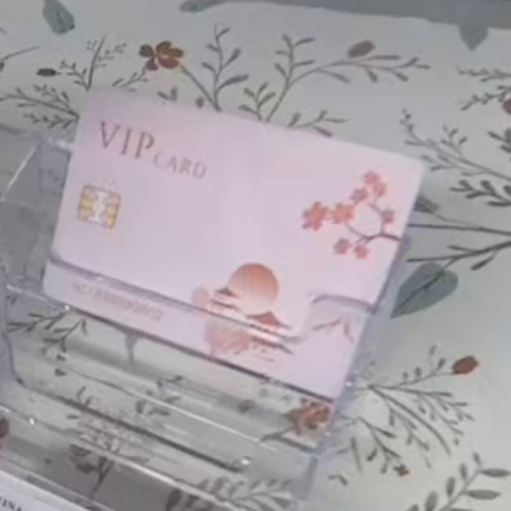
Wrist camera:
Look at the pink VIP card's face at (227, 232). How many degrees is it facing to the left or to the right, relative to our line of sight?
16° to the left
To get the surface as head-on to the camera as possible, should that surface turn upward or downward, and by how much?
turn it 4° upward
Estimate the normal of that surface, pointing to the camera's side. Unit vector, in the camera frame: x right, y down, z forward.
(-0.26, 0.09, -0.96)
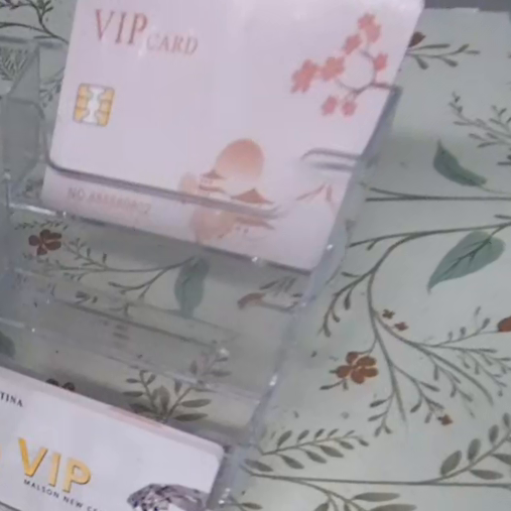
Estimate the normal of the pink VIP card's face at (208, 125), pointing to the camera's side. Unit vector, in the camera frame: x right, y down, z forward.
(-0.20, 0.03, -0.98)
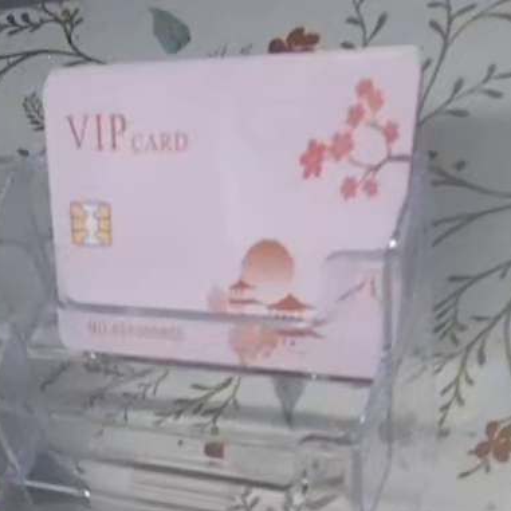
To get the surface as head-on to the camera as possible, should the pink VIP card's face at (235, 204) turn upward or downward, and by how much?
turn it 5° upward
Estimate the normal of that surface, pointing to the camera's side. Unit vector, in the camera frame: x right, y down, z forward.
(-0.39, 0.12, -0.91)
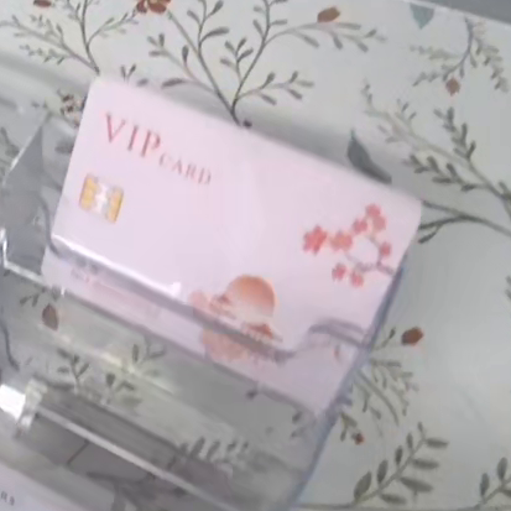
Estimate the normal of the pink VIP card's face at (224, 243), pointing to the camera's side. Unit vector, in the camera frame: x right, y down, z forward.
(-0.19, 0.22, -0.96)
